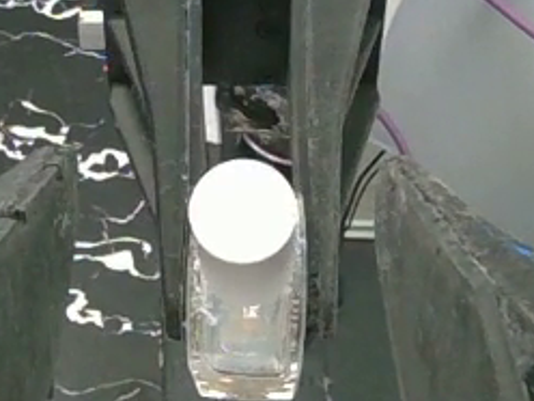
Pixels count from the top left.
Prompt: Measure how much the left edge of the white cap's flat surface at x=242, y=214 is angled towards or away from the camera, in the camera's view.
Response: Towards the camera by 3°.

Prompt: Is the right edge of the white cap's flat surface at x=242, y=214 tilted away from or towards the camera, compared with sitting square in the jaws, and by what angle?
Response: Away from the camera by 2°.

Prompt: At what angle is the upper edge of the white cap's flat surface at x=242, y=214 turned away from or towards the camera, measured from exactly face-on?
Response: Away from the camera by 8°.

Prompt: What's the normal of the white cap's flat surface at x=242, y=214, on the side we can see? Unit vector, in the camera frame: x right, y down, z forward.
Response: (0.08, -0.16, -0.98)

